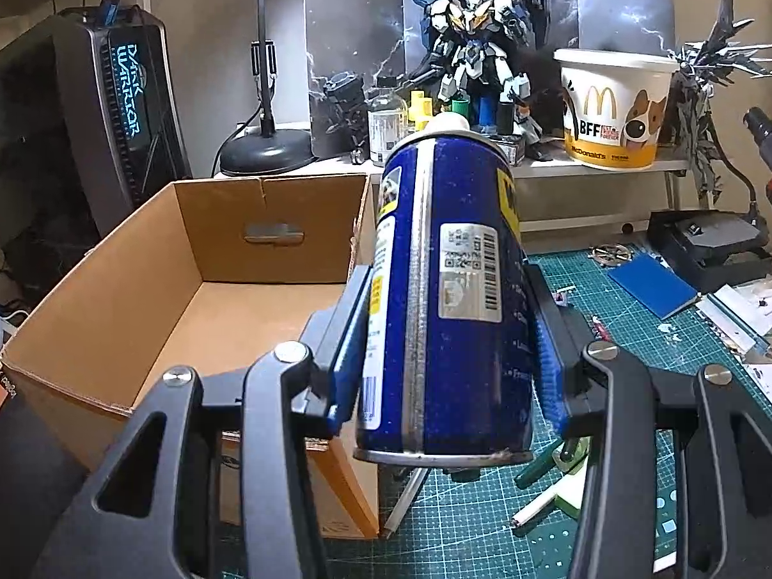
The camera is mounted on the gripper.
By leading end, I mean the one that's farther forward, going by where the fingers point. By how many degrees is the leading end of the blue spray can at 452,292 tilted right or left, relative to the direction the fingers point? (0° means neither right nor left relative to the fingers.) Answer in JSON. {"direction": "right", "degrees": 2}
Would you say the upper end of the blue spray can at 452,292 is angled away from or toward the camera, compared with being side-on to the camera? away
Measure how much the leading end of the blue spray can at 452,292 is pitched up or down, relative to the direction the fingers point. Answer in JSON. {"direction": "up", "degrees": 35}
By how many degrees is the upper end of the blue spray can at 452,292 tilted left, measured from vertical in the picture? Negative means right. -1
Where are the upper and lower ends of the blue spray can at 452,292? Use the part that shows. 456,113 and 447,468
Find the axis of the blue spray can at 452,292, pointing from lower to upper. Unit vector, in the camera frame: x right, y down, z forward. (0.11, -0.92, 0.38)
